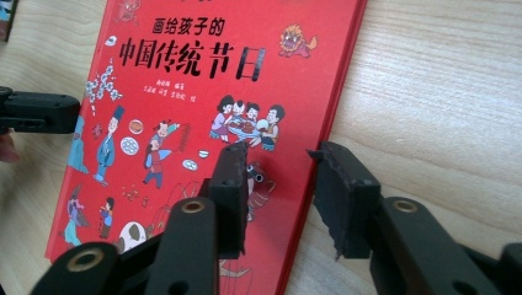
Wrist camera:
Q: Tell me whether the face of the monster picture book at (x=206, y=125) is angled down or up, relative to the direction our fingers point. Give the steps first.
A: Normal (right, down, forward): (-0.46, -0.09, -0.89)
Fingers: (-0.01, -0.31, 0.95)
Result: Up
